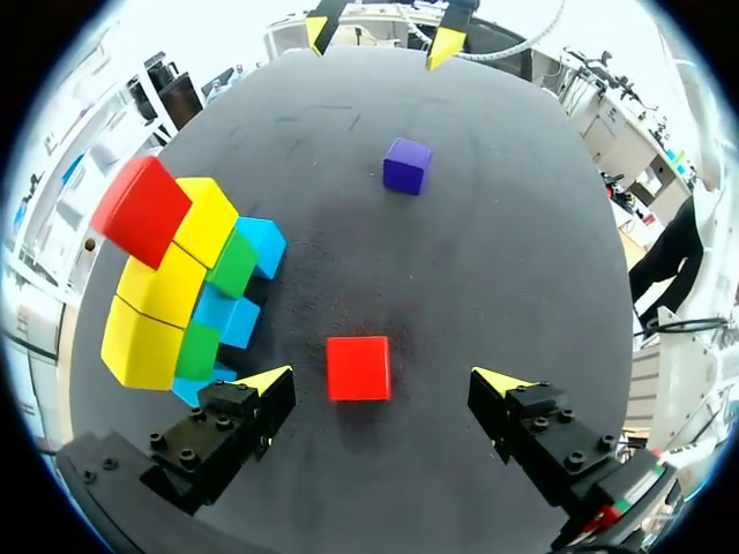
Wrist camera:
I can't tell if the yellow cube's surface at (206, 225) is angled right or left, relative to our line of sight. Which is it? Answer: right
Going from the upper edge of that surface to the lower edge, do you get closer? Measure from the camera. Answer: no
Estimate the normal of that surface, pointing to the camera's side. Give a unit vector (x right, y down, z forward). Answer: x=0.95, y=0.25, z=-0.17
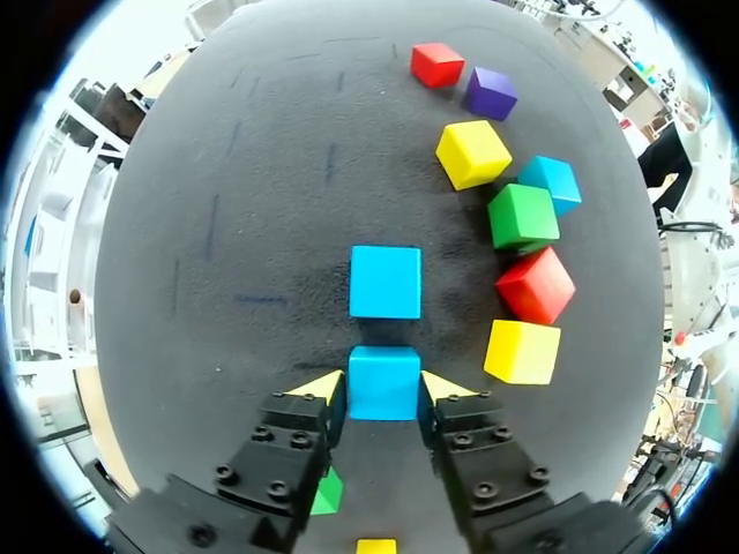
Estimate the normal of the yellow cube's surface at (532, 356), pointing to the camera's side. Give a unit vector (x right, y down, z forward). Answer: x=-0.04, y=-0.12, z=-0.99
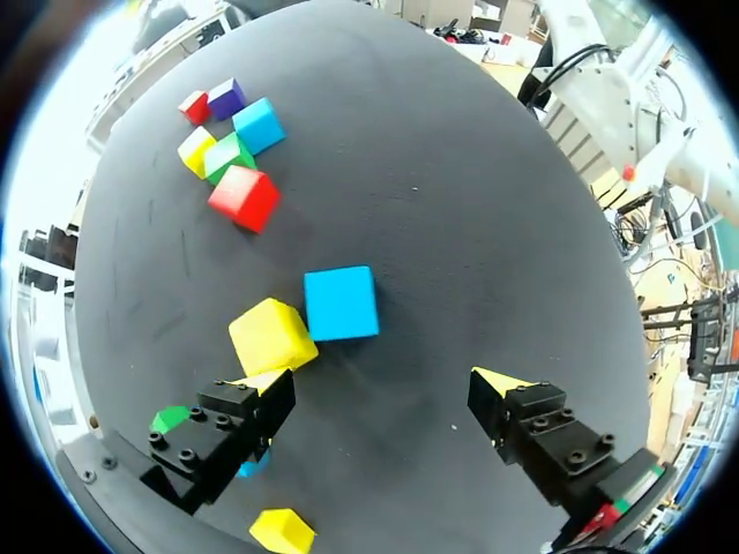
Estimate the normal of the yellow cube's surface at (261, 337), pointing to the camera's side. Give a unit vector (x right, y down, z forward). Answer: x=-0.07, y=-0.25, z=-0.97
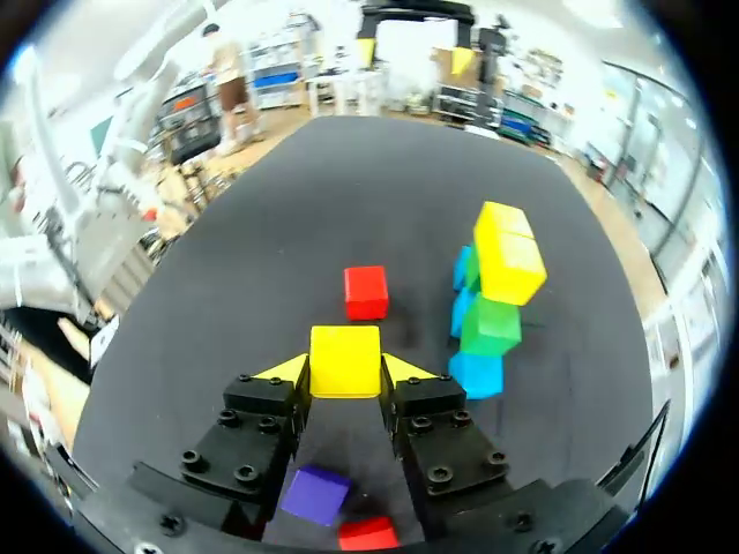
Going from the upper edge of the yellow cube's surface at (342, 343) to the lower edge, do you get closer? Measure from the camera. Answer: yes
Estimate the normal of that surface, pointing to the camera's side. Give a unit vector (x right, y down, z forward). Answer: x=0.13, y=-0.70, z=-0.70
